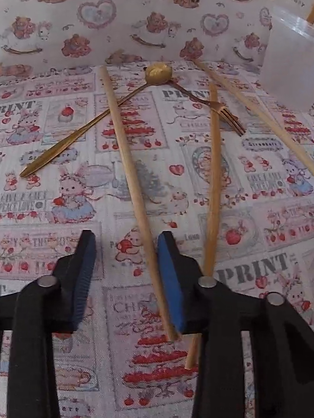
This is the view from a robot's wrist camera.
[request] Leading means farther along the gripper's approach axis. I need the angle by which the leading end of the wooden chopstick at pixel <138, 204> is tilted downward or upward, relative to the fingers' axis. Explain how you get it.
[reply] Ends: upper <103, 66>; lower <170, 341>
Axis, lower to upper (right, down, forward): x=-0.25, y=-0.89, z=0.39
Fingers: x=-0.14, y=-0.39, z=0.91
Result: 41 deg up
